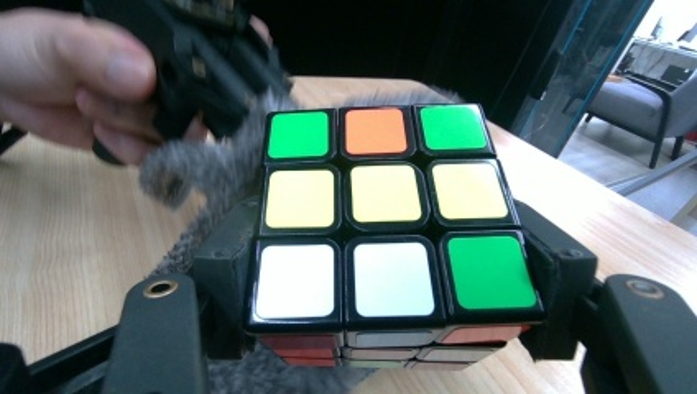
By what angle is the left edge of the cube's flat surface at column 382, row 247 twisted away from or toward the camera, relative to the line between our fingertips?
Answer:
away by 3 degrees
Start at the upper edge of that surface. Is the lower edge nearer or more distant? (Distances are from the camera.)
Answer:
nearer
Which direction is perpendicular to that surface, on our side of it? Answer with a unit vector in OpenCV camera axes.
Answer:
[-0.04, -0.49, -0.87]
